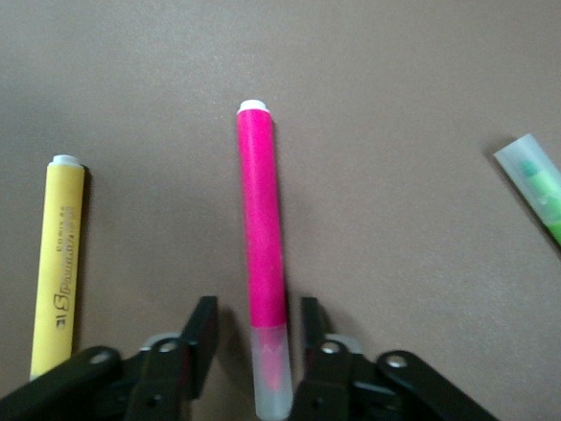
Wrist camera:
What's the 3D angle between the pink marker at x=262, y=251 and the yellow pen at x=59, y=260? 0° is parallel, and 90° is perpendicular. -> 5°
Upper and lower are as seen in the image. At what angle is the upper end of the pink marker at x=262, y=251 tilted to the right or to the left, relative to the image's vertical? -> 5° to the left
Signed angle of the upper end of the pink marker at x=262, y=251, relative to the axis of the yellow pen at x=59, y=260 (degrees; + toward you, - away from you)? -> 2
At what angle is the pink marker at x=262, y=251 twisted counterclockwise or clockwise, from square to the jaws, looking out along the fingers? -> 4° counterclockwise
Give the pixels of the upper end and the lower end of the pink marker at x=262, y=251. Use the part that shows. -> x=250, y=100 and x=276, y=420
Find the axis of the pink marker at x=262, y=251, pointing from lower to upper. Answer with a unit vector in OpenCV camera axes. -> (-0.09, -0.99, 0.08)
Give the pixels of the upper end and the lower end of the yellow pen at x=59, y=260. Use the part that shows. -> x=67, y=155 and x=50, y=376
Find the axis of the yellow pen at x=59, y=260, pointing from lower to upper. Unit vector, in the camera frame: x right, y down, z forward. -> (-0.01, -0.99, 0.11)
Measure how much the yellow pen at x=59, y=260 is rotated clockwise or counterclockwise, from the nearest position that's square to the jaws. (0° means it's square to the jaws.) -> 1° clockwise
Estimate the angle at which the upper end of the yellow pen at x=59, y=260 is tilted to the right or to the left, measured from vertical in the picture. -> 5° to the right
